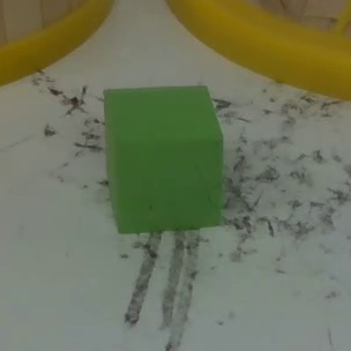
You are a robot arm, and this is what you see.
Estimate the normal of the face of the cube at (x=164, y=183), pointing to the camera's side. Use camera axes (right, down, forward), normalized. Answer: (0.09, 0.51, -0.86)
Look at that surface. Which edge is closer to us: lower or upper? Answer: Upper
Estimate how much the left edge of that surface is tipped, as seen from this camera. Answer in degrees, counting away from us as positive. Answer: -6
